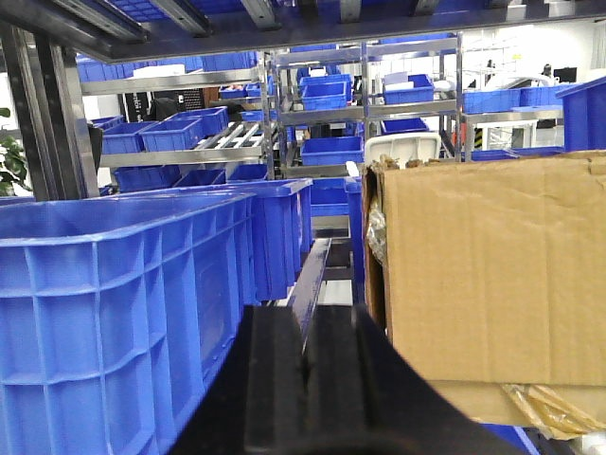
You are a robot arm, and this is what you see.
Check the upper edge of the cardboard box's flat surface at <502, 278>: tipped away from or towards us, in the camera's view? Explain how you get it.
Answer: Normal (right, down, forward): x=-0.20, y=0.12, z=-0.97
Result: Towards.
